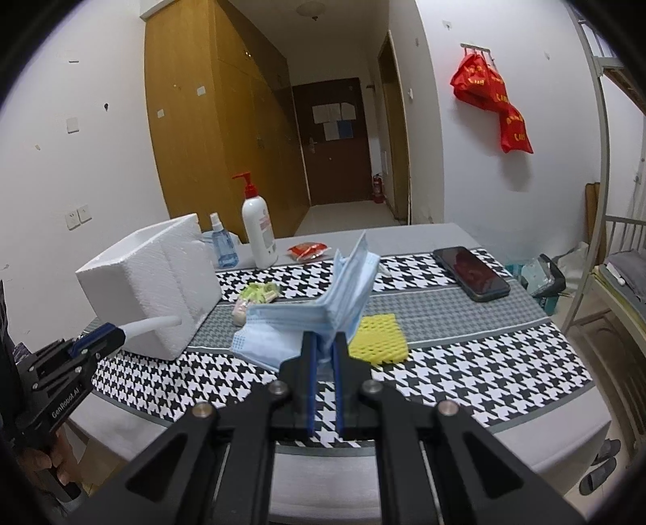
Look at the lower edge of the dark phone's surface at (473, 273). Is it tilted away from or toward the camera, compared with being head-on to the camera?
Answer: toward
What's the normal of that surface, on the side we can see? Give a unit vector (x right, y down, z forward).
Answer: (-0.15, -0.88, -0.45)
